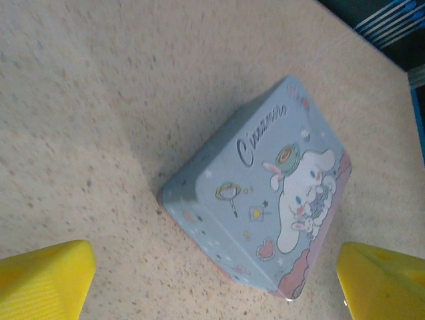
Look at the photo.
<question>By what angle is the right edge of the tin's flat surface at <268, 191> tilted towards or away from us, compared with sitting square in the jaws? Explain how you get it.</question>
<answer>Normal (right, down, forward): x=0.55, y=-0.20, z=-0.81
Line between the fingertips: x=1.00, y=0.00, z=-0.02
Result: Away by 34 deg.</answer>
